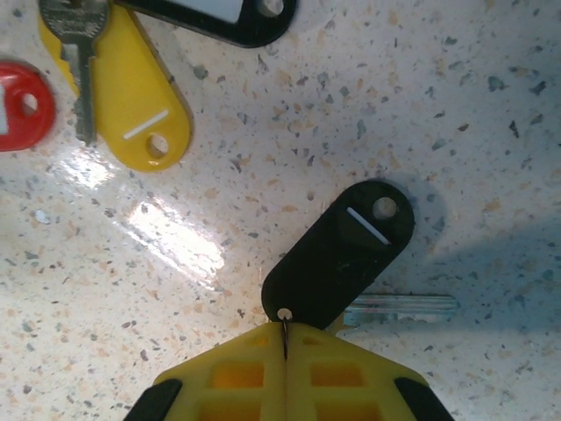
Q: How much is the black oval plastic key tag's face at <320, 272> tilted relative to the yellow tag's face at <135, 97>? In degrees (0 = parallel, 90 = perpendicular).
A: 9°.
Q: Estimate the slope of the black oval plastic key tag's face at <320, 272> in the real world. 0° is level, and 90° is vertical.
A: 6°.
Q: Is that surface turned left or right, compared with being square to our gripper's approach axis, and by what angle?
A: 9° left.
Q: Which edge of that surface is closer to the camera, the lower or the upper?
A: The upper edge.
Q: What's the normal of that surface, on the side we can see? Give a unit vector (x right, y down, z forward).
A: (-0.16, 0.18, -0.97)
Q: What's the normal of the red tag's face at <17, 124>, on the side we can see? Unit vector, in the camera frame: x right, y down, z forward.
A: (-0.02, 0.16, -0.99)
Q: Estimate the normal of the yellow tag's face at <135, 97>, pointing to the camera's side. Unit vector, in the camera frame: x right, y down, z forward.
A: (-0.01, 0.25, -0.97)
